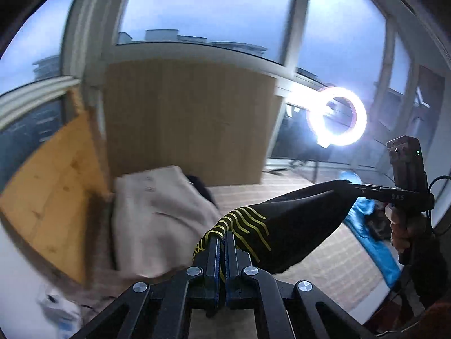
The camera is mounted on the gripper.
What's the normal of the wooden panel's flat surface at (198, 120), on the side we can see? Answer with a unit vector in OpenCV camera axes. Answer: [0.32, 0.36, -0.88]
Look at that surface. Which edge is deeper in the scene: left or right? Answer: the right edge
